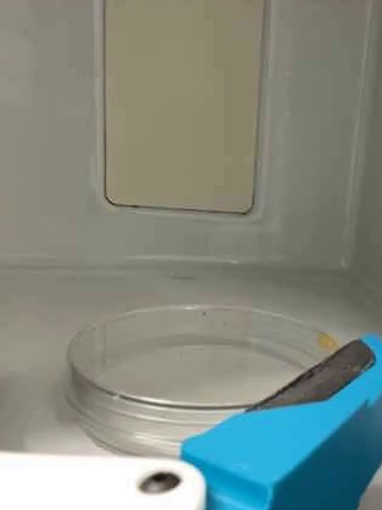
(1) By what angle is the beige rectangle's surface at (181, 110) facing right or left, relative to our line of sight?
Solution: Left by 2°.
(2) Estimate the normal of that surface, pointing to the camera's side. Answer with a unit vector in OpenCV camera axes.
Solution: (-0.01, 0.27, -0.96)
